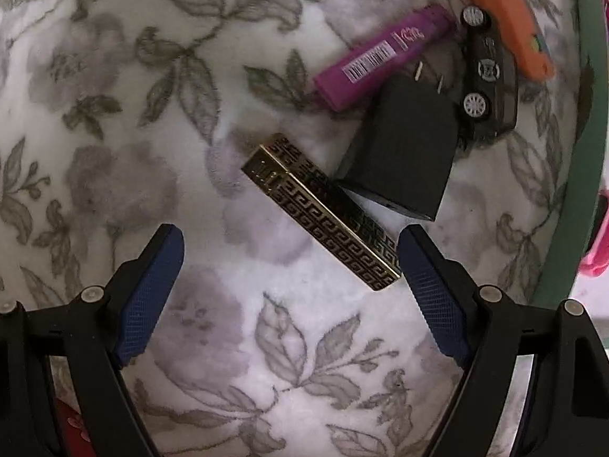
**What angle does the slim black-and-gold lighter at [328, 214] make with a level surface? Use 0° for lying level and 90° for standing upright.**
0 degrees.

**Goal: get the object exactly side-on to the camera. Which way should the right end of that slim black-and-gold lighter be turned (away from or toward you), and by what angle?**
Turn it 13 degrees toward me.

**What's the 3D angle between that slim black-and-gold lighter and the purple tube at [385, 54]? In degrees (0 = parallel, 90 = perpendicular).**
80 degrees.

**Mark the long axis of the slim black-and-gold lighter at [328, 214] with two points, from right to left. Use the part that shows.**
[398, 277] and [257, 148]

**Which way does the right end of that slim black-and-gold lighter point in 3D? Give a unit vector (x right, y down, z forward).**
x=0.73, y=0.66, z=0.18

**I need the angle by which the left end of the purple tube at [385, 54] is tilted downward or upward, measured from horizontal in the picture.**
36 degrees down.

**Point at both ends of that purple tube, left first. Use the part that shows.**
[323, 99] and [447, 9]

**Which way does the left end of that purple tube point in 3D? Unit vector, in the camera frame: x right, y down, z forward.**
x=-0.80, y=0.60, z=0.07

